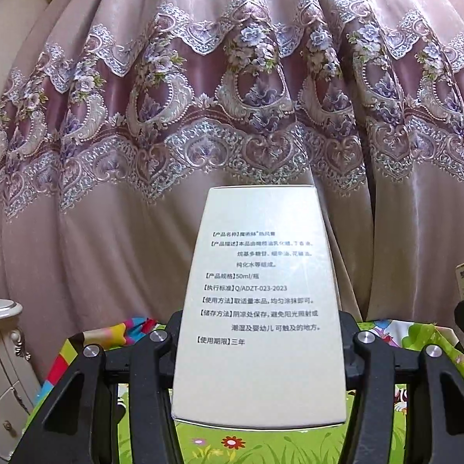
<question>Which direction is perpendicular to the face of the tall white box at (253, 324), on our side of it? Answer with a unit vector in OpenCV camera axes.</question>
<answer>[-0.13, -0.62, -0.78]</answer>
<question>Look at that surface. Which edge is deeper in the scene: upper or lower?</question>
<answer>Upper.</answer>
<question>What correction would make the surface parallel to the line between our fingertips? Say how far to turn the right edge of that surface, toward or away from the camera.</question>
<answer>Turn it away from the camera by 3°.</answer>
